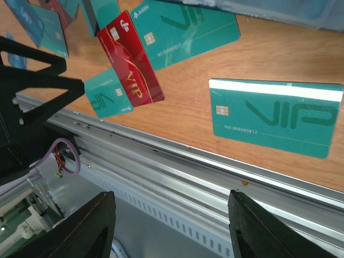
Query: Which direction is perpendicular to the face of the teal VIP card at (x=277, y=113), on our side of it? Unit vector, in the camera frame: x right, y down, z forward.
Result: [-0.57, 0.49, -0.66]
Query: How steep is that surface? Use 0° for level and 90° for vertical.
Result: 1°.
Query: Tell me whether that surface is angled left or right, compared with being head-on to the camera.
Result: Left.
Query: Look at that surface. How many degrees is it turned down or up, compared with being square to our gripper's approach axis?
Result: 10° down.
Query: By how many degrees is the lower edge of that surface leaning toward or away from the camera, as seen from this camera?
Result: 27° away.
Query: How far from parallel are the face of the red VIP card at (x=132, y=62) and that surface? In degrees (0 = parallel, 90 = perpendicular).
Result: 0°.
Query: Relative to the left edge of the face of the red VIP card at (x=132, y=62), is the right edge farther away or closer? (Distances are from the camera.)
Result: Closer.
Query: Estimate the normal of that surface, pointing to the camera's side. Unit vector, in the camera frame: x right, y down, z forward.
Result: [-0.57, 0.49, -0.65]
